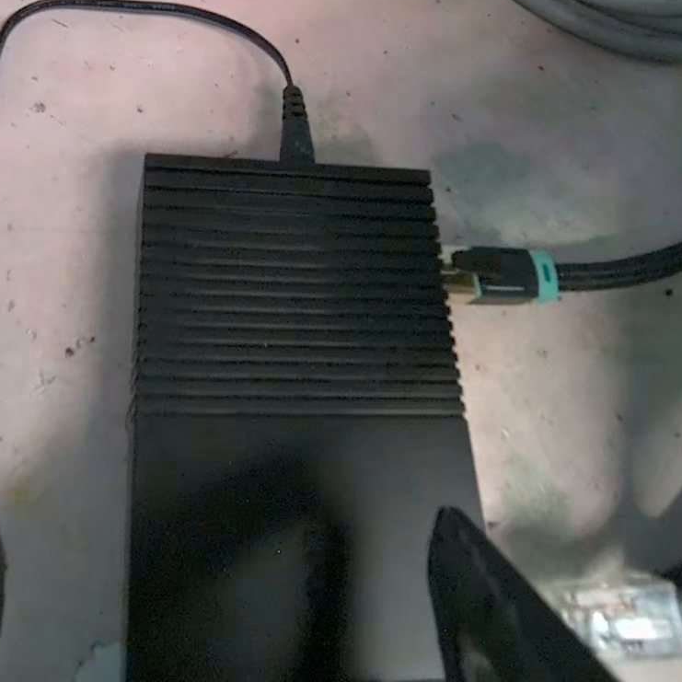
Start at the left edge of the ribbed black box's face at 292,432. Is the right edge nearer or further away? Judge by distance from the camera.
further away
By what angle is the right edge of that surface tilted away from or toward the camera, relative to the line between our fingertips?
9 degrees away from the camera
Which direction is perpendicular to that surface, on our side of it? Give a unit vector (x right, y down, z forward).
(0.34, -0.22, -0.91)
